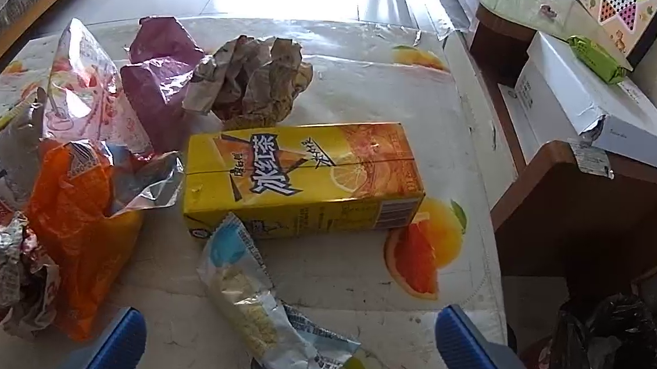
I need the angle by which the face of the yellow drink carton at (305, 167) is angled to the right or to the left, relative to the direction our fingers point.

2° to the right

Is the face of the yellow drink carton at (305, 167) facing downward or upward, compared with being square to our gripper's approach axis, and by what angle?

45° upward

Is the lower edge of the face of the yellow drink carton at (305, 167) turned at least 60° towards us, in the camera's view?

nope

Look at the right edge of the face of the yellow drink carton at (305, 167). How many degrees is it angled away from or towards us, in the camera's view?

4° away from us

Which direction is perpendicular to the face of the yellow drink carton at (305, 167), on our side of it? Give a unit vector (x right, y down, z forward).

[0.11, -0.56, -0.82]

